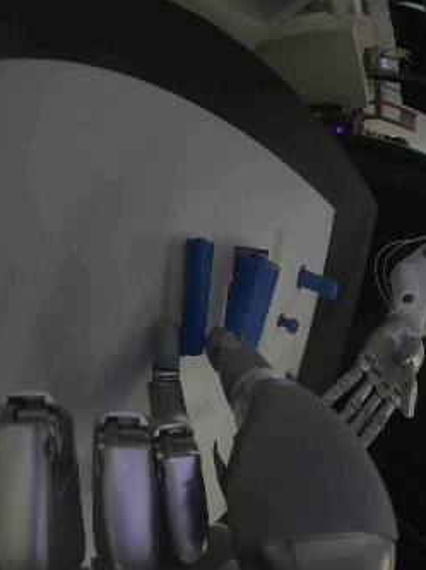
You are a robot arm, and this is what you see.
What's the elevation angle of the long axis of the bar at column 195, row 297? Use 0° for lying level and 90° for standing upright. 1 degree
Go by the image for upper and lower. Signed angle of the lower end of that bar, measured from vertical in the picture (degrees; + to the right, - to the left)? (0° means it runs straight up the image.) -6
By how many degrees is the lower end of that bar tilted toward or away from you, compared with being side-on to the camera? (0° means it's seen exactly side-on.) away by 13 degrees
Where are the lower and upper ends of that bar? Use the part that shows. column 190, row 356 and column 201, row 238
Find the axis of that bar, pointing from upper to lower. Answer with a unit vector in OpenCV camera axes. x=-0.14, y=0.98, z=0.17
